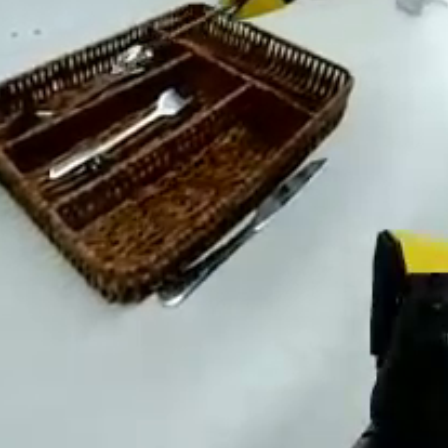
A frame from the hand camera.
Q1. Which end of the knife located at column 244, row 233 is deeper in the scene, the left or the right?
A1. The right end

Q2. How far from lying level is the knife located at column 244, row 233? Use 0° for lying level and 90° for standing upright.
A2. 0°

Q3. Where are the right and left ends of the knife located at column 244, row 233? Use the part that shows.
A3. column 321, row 156 and column 161, row 302

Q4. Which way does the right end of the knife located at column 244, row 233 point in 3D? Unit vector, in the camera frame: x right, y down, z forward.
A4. x=0.64, y=-0.56, z=0.53

